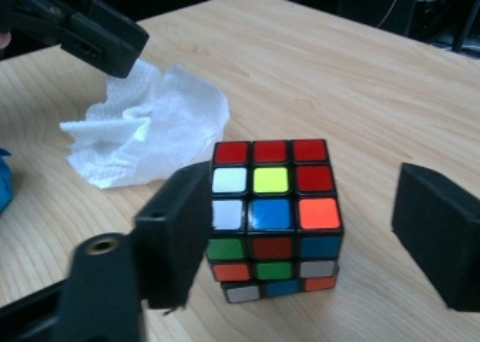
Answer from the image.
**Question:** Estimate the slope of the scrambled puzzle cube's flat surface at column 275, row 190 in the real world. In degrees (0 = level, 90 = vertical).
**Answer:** 5°.

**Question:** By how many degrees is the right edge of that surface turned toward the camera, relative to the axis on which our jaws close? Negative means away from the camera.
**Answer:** 3

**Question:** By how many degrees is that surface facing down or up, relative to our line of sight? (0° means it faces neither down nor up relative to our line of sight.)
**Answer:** Up by 37°.

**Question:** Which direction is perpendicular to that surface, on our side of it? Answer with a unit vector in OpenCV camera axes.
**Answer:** x=-0.13, y=-0.65, z=-0.75

